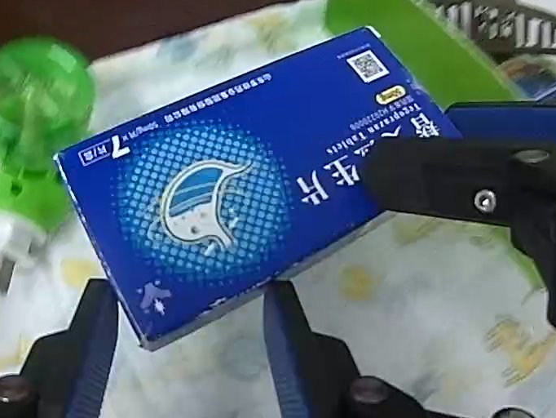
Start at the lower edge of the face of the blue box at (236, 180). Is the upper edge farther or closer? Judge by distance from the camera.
Farther.

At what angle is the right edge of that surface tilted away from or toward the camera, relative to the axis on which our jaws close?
1 degree away from the camera.

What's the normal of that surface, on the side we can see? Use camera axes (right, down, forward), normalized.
x=0.17, y=-0.36, z=-0.92

